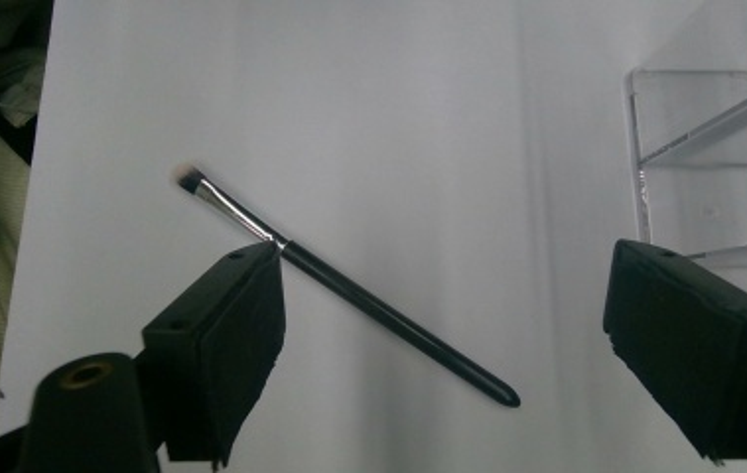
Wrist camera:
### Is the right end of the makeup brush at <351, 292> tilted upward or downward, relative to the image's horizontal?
down

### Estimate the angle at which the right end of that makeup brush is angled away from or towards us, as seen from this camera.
7° towards

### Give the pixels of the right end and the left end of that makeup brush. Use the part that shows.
<518, 405> and <181, 175>

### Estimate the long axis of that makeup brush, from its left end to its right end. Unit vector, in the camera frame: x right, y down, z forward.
x=0.82, y=0.55, z=-0.13

